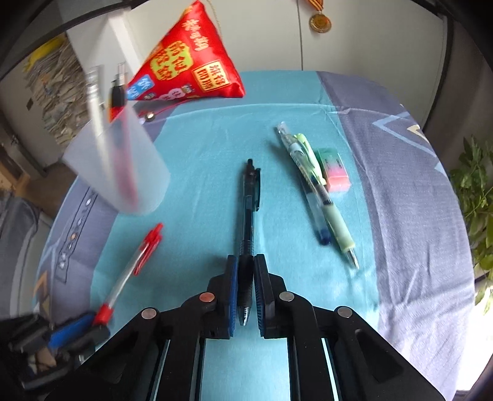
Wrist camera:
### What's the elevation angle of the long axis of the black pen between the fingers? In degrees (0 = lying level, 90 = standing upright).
2 deg.

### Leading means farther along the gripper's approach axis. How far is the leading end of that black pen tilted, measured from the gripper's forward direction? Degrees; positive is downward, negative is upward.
-43

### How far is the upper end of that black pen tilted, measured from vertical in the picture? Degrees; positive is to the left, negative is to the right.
-4

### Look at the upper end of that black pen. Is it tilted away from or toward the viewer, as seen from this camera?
Away from the viewer.

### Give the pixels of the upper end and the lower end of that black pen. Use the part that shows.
(x=253, y=159) and (x=241, y=325)

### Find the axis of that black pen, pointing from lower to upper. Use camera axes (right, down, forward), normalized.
x=0.07, y=-0.82, z=0.57

